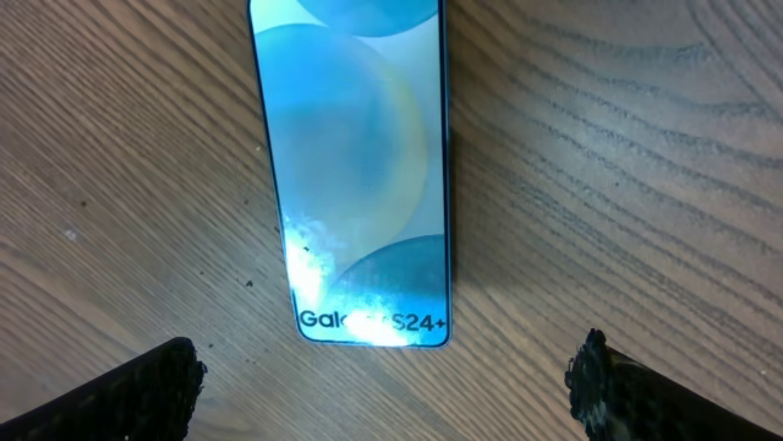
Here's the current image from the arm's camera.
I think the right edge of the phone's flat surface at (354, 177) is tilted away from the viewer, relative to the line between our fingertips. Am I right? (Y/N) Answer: N
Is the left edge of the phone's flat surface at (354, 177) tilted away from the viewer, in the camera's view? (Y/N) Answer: Y
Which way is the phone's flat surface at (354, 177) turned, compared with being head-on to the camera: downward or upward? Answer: downward
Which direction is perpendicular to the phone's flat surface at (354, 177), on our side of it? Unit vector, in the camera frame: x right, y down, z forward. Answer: x=-0.16, y=0.33, z=-0.93
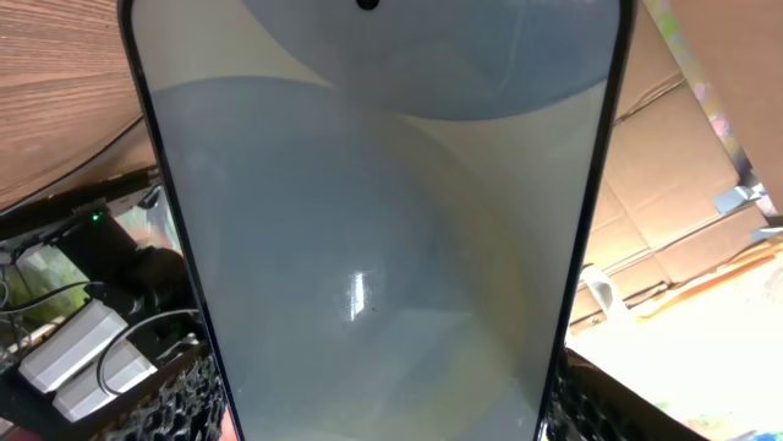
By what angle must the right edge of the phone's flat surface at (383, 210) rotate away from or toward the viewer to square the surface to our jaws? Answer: turn it 3° away from the viewer
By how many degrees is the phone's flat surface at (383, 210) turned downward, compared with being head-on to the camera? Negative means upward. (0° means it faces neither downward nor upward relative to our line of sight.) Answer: 22
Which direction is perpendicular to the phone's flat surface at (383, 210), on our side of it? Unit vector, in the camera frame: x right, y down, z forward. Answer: x=-0.06, y=0.40, z=-0.92
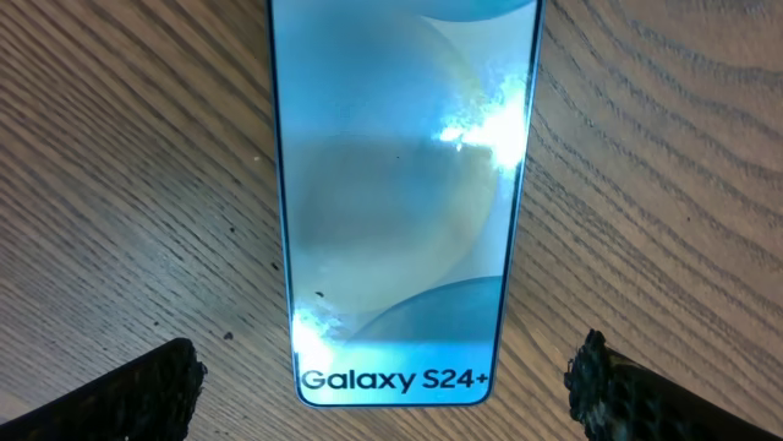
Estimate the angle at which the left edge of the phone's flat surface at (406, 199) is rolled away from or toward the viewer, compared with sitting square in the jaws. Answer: 3° toward the viewer
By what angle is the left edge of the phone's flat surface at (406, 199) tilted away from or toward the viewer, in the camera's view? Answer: 4° toward the viewer
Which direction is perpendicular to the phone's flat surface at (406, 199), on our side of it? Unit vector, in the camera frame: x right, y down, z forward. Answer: x=0.04, y=0.34, z=-0.94
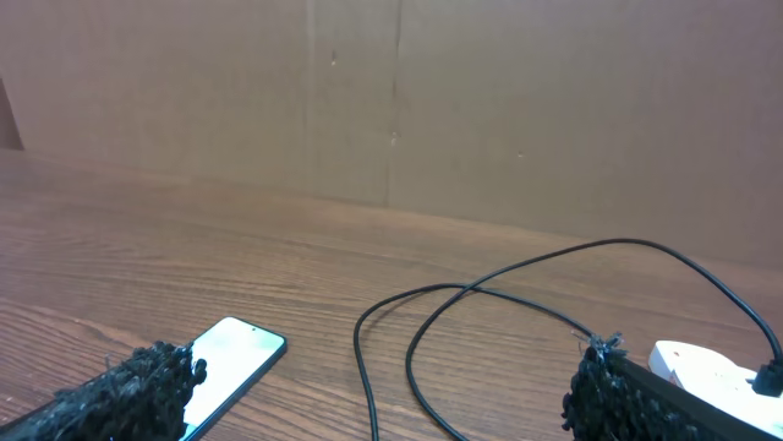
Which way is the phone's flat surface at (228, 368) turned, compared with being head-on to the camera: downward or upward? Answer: upward
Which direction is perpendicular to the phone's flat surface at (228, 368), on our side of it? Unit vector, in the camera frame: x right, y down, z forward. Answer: x=0.04, y=-0.90, z=-0.43
